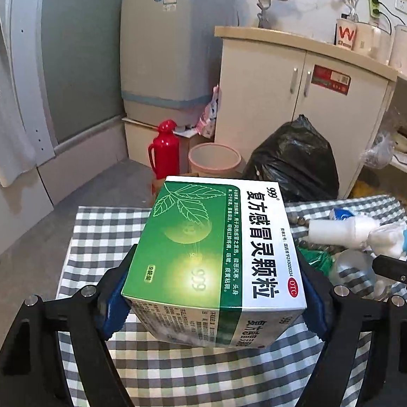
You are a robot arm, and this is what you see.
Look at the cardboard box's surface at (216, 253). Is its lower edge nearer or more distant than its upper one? nearer
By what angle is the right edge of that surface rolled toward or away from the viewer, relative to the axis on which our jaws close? 0 deg
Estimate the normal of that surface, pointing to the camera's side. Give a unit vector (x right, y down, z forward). [-0.01, -0.74, -0.68]
